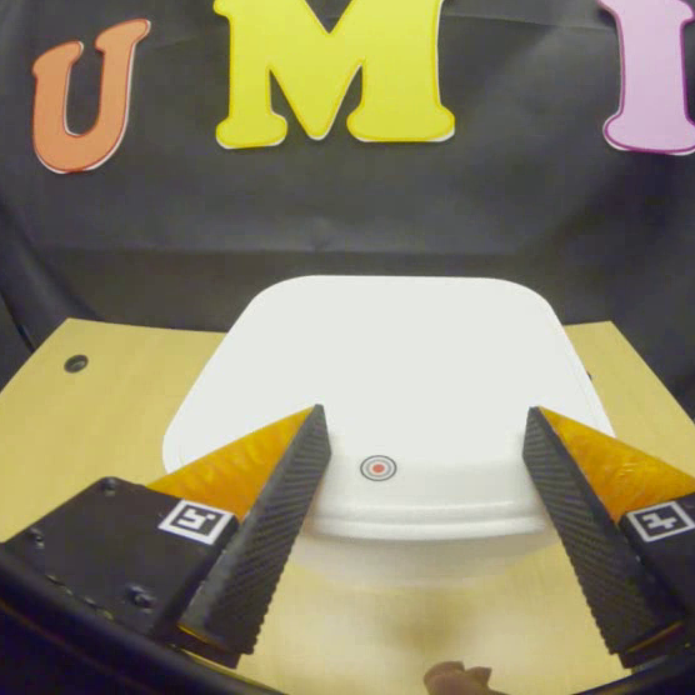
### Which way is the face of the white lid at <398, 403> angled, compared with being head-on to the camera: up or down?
up

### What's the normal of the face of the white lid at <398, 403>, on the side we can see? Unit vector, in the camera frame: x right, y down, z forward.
x=-0.08, y=-0.72, z=-0.68

